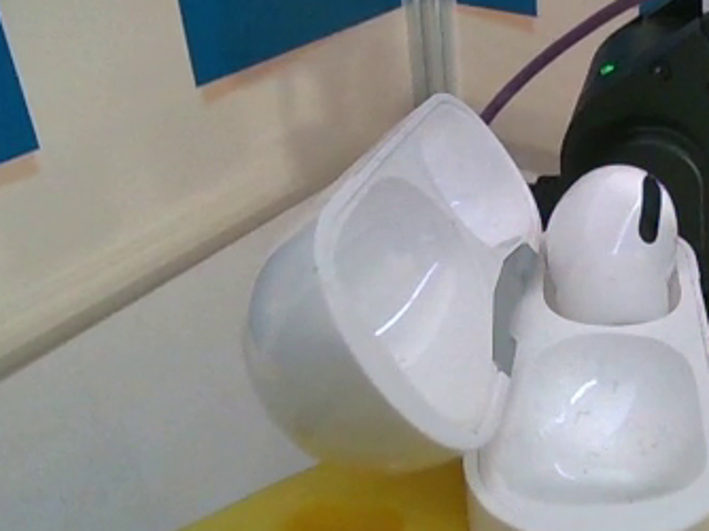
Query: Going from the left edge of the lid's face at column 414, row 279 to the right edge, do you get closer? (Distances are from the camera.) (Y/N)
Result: N
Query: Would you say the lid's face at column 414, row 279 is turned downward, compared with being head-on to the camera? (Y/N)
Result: N
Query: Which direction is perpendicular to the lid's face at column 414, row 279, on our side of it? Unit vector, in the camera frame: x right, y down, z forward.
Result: x=0.69, y=-0.53, z=-0.49
